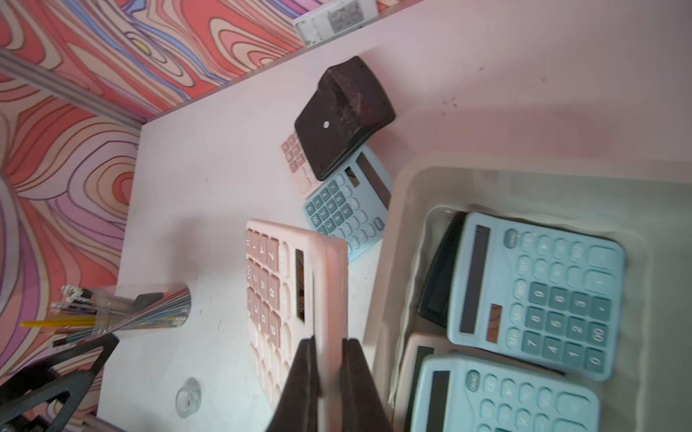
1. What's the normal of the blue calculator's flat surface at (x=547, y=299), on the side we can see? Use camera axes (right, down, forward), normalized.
(-0.12, -0.15, -0.98)
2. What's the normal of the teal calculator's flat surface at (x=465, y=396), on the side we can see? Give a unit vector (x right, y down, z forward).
(-0.10, -0.13, -0.99)
